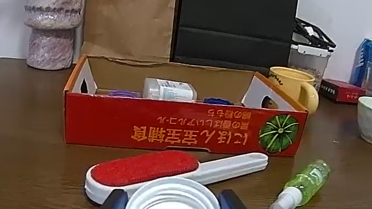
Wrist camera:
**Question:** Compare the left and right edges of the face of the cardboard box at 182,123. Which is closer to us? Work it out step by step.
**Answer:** Normal (right, down, forward): x=0.14, y=0.38, z=-0.92
Result: Left.

